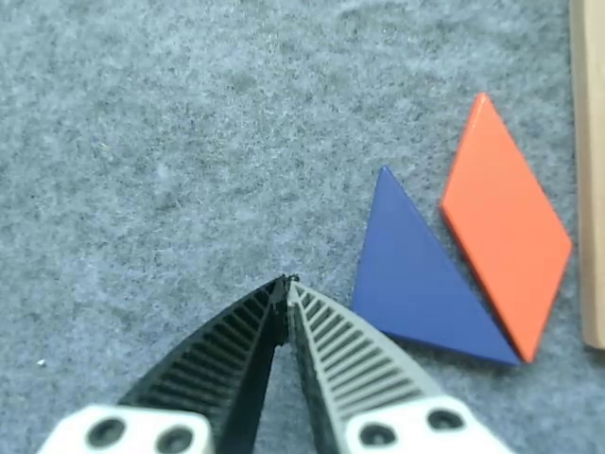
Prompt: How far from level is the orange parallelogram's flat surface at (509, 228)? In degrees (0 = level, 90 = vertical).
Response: 0 deg

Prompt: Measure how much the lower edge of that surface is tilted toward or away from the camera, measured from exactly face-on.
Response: 3 deg toward the camera

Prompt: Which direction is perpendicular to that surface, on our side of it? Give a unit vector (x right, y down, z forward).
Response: (-0.15, -0.06, -0.99)

